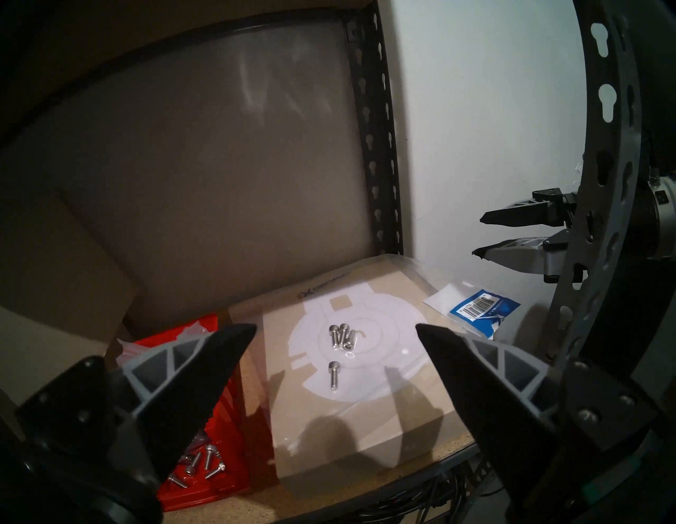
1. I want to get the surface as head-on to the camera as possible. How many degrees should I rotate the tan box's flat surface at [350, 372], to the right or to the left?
Turn it 10° right
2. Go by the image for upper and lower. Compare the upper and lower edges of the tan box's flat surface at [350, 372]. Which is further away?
Upper
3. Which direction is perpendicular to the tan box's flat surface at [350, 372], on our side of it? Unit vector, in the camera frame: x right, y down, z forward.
(-0.17, -0.86, -0.47)
